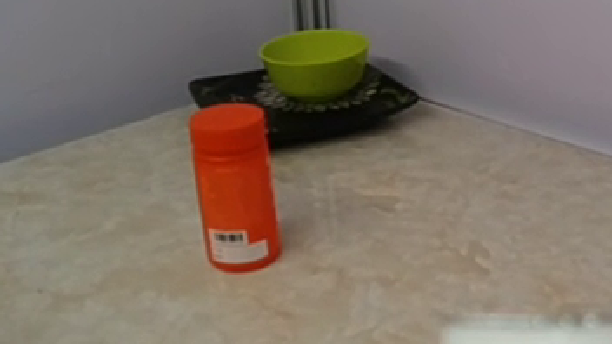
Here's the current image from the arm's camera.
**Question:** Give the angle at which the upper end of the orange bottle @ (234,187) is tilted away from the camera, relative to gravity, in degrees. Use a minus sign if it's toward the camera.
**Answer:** -1

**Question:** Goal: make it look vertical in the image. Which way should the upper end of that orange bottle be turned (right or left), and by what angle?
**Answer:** turn it right by 11 degrees

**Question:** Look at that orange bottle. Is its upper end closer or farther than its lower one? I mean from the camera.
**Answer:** closer

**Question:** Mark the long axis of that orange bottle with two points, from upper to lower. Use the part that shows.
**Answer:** (219,104) and (250,270)

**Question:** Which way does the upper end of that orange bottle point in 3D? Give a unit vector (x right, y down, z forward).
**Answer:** [-0.14, -0.90, -0.42]

